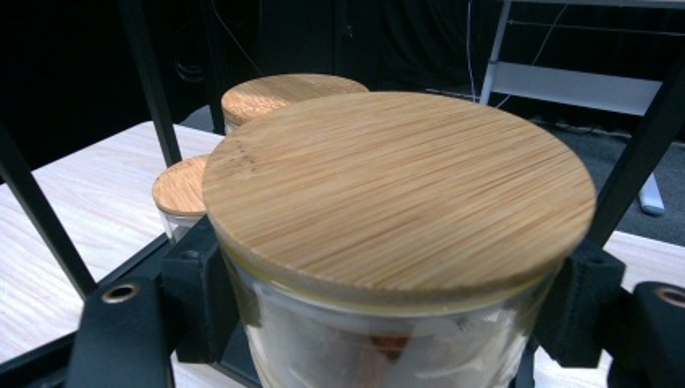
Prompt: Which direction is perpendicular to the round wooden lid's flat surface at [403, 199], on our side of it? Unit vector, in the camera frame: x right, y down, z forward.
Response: x=0.01, y=-0.80, z=-0.60

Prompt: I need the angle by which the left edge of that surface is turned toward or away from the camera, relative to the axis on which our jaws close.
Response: 0°

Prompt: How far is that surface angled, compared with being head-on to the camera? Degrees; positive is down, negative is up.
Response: -53

